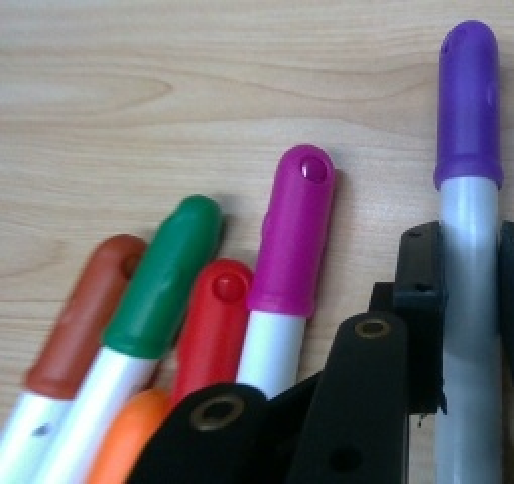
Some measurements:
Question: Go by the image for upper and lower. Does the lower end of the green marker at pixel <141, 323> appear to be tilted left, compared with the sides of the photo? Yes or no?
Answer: Yes.

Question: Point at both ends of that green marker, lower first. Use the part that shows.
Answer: <56, 483> and <207, 198>

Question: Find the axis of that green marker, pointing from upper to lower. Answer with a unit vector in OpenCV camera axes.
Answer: x=-0.42, y=0.91, z=-0.02

